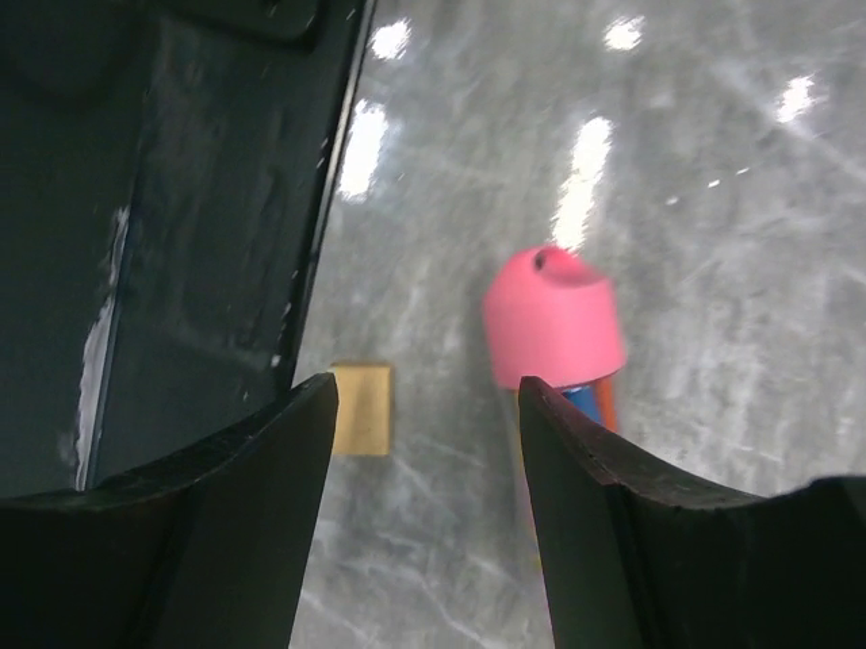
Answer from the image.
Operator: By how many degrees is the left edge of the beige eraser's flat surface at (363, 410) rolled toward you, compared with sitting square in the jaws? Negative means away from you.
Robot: 3
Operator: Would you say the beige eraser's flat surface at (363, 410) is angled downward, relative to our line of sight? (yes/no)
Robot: Yes
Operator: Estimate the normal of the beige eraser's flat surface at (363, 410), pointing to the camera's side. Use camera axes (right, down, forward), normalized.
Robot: [0.02, 0.14, -0.99]
